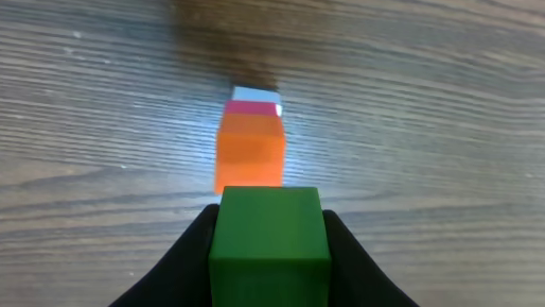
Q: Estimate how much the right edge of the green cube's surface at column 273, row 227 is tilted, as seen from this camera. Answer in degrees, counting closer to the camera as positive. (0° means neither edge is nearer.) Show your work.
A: Normal (right, down, forward): (0.04, -0.79, -0.61)
Result: -3
